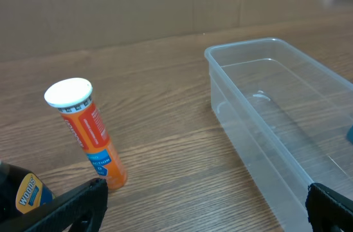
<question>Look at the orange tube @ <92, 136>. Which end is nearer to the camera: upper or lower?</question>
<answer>Upper.</answer>
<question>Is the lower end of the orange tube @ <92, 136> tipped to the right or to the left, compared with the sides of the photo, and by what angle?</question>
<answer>Right by 29 degrees.</answer>
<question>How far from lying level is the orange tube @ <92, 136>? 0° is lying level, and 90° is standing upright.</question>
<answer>90 degrees.</answer>
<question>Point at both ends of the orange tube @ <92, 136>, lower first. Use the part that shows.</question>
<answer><120, 187> and <61, 80></answer>
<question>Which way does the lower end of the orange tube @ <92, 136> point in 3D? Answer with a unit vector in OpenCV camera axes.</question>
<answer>x=0.09, y=0.74, z=0.67</answer>
